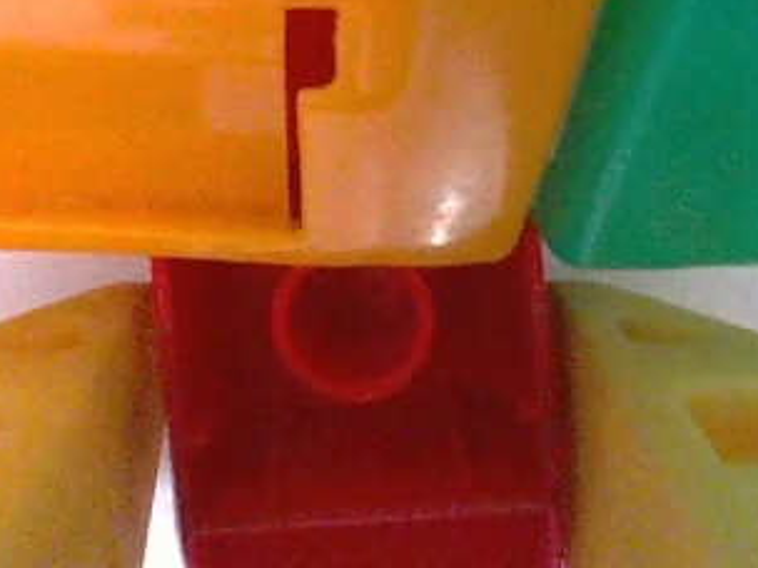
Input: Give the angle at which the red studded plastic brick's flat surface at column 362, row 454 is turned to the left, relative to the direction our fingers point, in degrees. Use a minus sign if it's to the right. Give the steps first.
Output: Normal (right, down, forward): (0.04, 0.15, -0.99)
Fingers: (-0.03, -0.69, 0.72)
Result: -1
